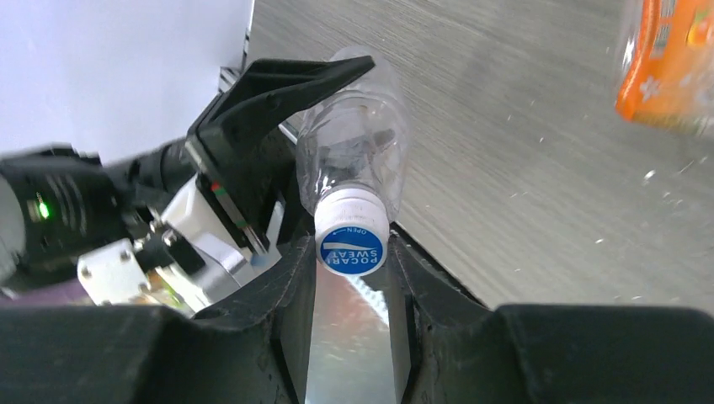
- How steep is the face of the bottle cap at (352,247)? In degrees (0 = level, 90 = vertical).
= 48 degrees
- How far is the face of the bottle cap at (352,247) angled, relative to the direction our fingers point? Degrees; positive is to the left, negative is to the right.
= -1
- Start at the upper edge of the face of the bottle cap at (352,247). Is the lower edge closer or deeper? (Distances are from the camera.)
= Deeper
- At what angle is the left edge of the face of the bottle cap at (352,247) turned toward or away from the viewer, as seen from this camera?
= Away by 1 degree
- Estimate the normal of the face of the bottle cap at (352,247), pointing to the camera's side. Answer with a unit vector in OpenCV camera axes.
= (0.00, 0.50, -0.86)
